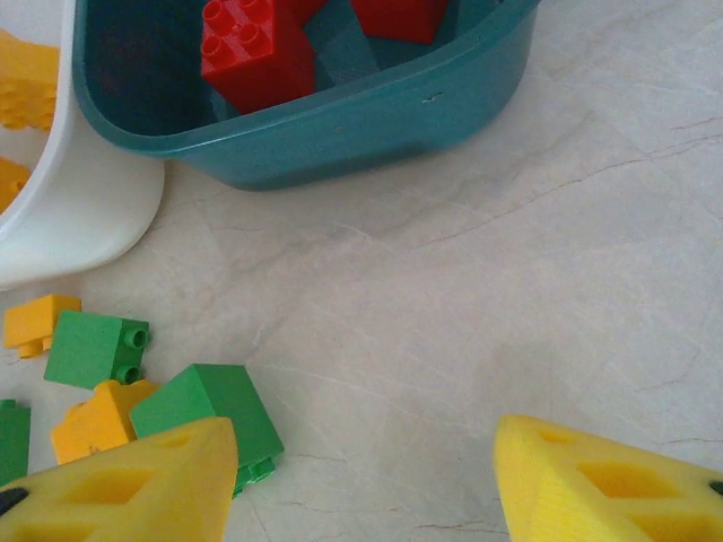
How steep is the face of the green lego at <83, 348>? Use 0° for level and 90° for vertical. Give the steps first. Normal (right, down, forward): x=-0.31, y=-0.22, z=-0.93
Up: x=-0.31, y=-0.22, z=-0.93
Result: 0°.
